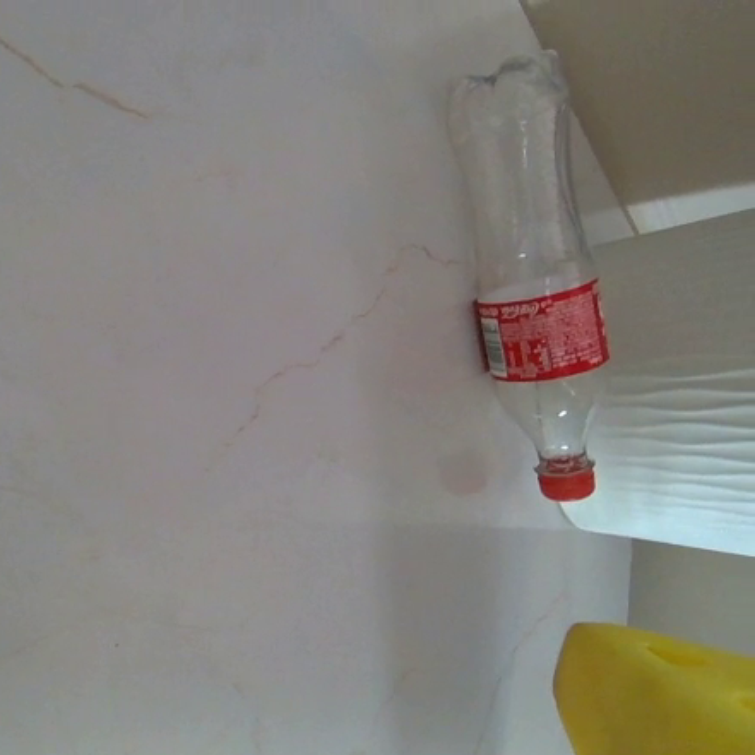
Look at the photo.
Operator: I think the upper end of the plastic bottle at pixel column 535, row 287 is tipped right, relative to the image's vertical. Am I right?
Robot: no
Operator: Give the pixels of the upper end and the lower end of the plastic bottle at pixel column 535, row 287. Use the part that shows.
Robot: column 502, row 62 and column 565, row 501
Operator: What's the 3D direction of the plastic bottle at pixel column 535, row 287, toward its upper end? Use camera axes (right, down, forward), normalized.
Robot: x=-0.18, y=-0.97, z=-0.17
